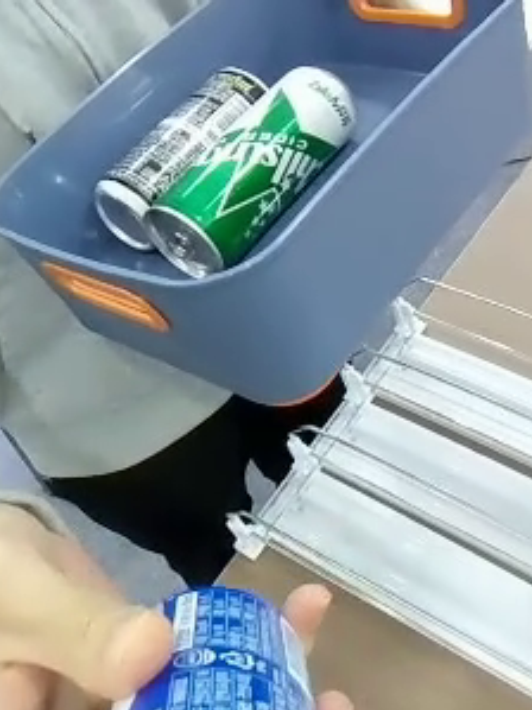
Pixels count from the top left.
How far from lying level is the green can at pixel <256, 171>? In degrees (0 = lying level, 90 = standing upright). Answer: 1°
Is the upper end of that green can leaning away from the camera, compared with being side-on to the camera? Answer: yep
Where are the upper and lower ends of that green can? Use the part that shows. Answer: <343, 83> and <171, 262>
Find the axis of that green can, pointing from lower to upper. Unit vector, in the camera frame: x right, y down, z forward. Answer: (0.60, -0.73, 0.33)
